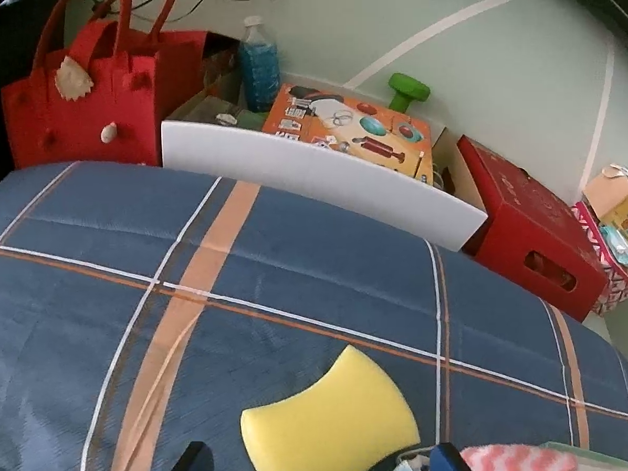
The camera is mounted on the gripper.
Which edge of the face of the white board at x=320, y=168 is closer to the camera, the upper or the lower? The upper edge.
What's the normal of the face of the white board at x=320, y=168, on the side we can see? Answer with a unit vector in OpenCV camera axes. [-0.07, 0.45, -0.89]
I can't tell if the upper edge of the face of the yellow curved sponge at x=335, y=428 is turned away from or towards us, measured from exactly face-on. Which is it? Away from us.
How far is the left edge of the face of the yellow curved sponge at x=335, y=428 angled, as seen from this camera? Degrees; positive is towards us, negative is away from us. 20
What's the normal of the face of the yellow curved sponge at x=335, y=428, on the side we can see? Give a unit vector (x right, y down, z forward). [0.28, -0.67, -0.69]
